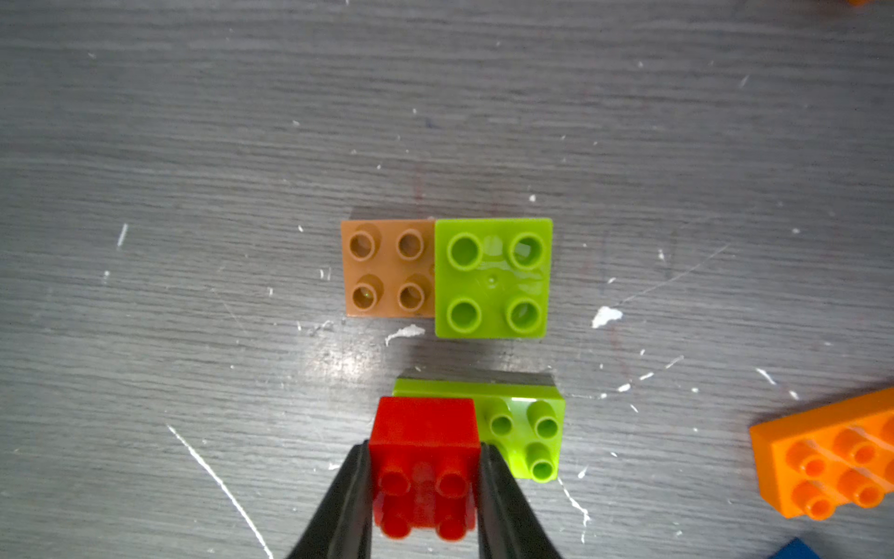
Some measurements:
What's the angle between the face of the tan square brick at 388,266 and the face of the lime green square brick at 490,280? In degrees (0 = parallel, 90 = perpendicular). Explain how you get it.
Normal (right, down, forward): x=-0.04, y=0.16, z=-0.99
Other normal: x=0.02, y=0.19, z=-0.98
Result: 4°
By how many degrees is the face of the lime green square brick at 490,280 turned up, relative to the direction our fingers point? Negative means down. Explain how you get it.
Normal (right, down, forward): x=0.02, y=0.19, z=-0.98
Fingers: x=-0.02, y=-0.44, z=0.90
Result: 15
